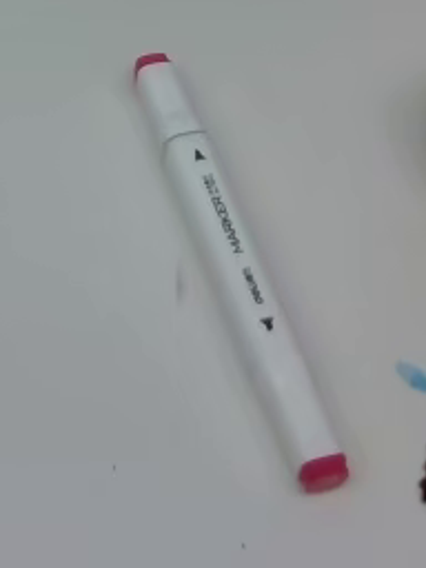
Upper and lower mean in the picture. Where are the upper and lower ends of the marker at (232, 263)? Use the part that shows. (146, 56) and (327, 490)
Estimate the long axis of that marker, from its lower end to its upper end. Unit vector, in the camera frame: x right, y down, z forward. x=-0.32, y=-0.84, z=0.44
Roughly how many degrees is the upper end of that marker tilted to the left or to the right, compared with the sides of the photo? 23° left
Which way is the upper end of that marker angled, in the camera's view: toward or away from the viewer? away
